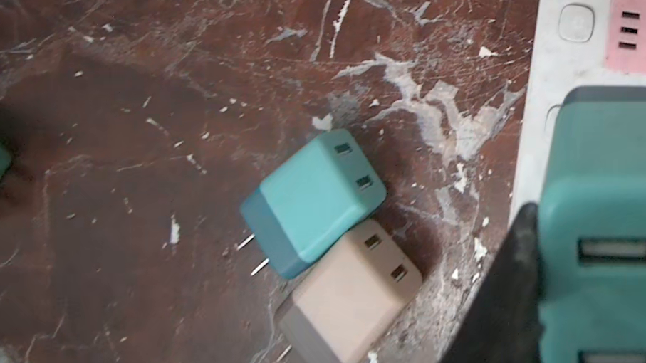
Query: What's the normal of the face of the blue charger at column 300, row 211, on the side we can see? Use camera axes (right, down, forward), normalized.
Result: x=-0.51, y=0.18, z=-0.84
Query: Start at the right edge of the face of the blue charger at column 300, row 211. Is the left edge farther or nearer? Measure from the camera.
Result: Farther
